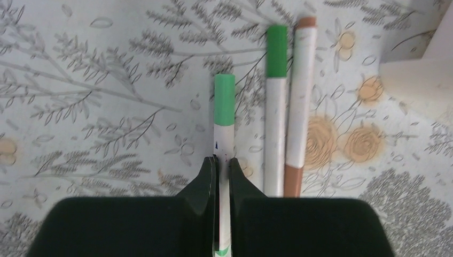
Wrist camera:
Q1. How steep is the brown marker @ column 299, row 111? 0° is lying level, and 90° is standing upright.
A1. 0 degrees

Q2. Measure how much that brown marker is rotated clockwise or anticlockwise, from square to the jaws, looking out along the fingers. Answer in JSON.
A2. {"direction": "clockwise", "degrees": 2}

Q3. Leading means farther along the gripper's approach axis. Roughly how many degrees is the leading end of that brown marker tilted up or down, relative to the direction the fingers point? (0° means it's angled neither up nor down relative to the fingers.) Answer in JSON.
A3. {"direction": "up", "degrees": 52}

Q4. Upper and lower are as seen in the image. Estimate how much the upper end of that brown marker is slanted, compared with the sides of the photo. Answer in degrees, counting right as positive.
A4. 5

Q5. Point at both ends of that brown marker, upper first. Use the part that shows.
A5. column 307, row 17 and column 291, row 197

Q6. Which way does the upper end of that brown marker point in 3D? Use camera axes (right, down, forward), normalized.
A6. x=0.03, y=-0.98, z=-0.20

